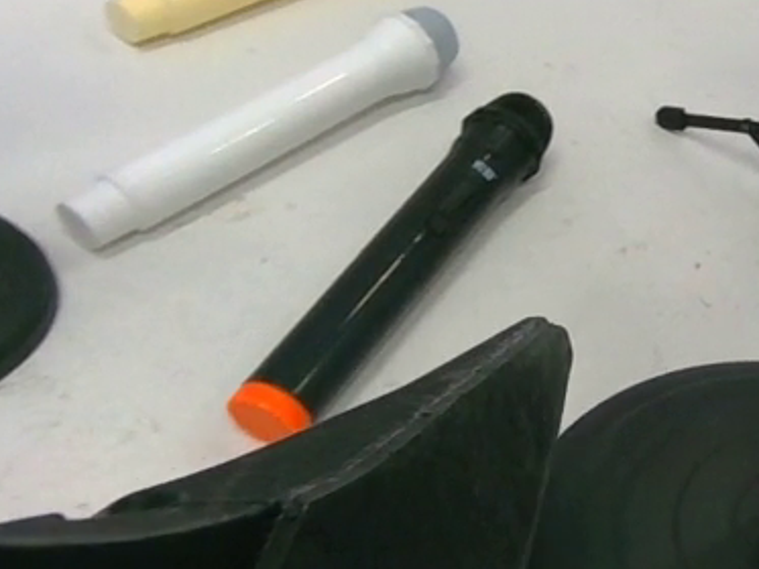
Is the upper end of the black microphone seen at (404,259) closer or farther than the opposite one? Farther
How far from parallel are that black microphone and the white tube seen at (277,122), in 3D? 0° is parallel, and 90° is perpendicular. 12 degrees
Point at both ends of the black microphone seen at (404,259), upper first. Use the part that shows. (538,100) and (255,437)
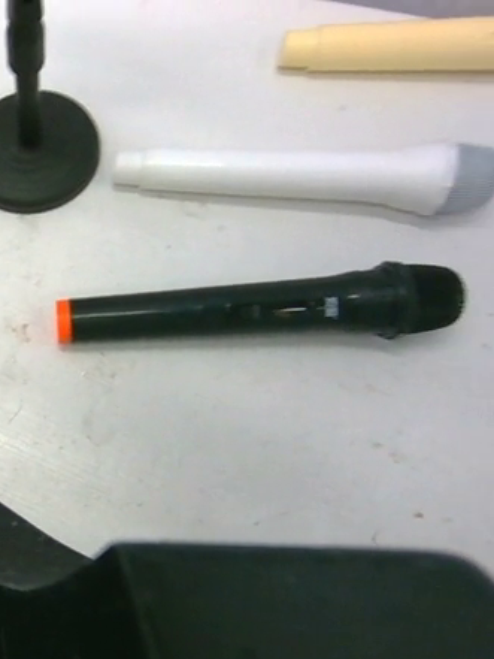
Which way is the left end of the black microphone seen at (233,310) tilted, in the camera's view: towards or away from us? Towards us
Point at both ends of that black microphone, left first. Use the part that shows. (57,321) and (463,295)
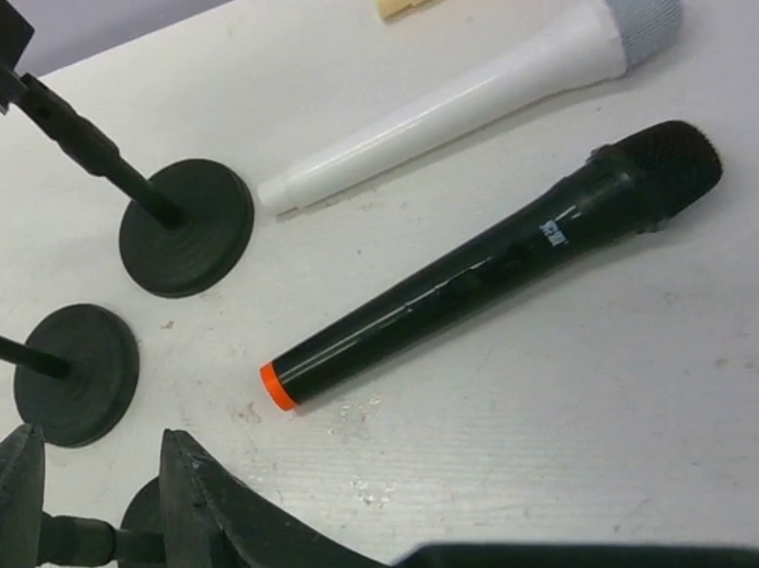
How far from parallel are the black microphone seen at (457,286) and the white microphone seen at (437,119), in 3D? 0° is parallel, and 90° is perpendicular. 12 degrees
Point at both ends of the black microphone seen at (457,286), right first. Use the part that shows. (712,145) and (268,391)
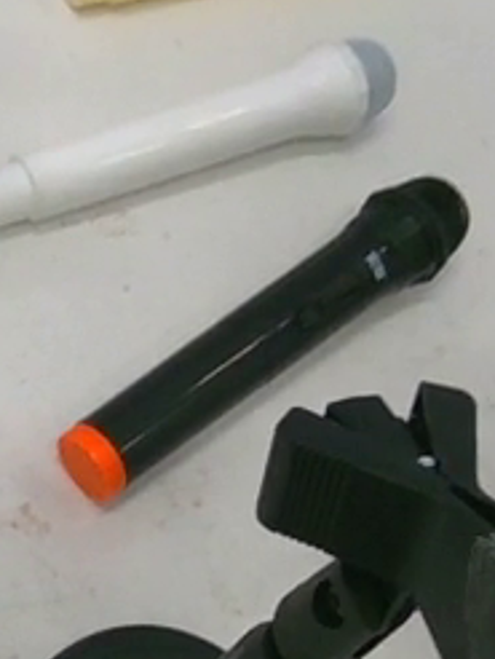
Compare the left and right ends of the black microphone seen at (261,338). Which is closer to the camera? The left end
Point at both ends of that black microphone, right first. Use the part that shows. (458,192) and (72,478)
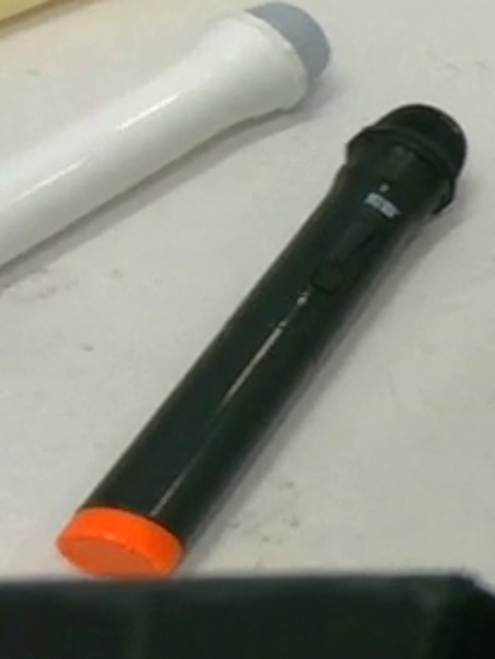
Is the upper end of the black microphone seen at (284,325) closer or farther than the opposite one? Farther
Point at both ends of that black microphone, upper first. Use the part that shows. (439,109) and (101,577)
